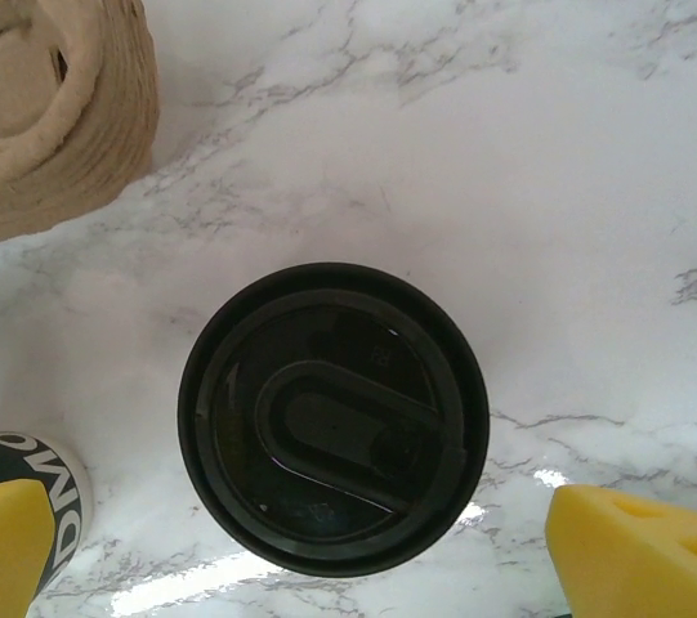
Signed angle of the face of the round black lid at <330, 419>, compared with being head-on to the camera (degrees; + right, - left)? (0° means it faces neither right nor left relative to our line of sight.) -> 1
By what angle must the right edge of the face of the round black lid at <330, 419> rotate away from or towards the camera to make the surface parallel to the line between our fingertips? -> Turn it away from the camera by 2°
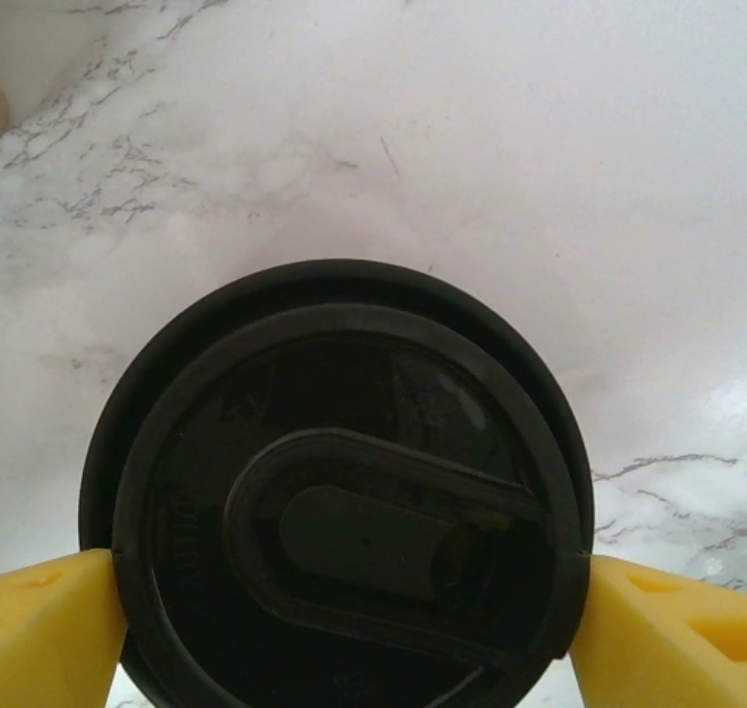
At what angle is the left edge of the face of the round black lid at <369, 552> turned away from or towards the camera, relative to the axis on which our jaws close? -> Away by 2°
